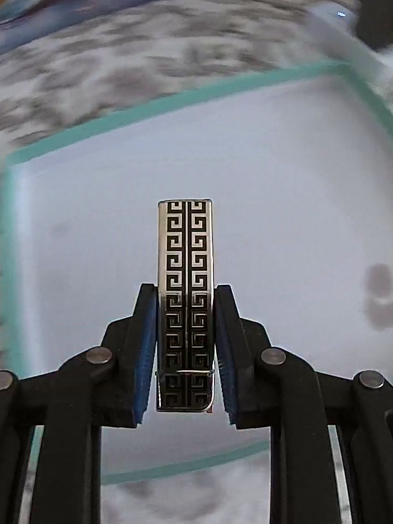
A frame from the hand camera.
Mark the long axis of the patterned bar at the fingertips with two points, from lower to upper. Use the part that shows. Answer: (186, 411) and (184, 200)
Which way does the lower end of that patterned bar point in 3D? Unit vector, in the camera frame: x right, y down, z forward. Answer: [0.02, 0.98, -0.18]
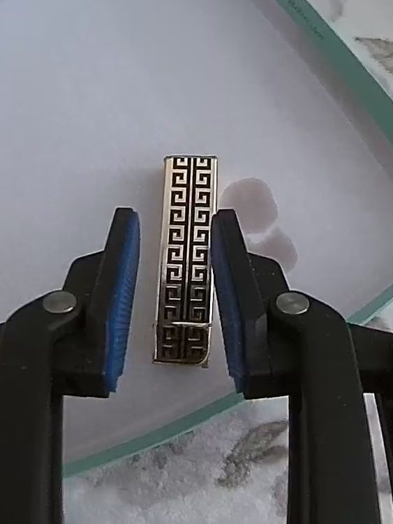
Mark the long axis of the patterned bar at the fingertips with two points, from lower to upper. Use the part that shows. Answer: (180, 365) and (191, 155)
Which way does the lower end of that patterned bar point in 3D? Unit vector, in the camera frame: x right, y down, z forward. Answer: [-0.04, 1.00, -0.08]
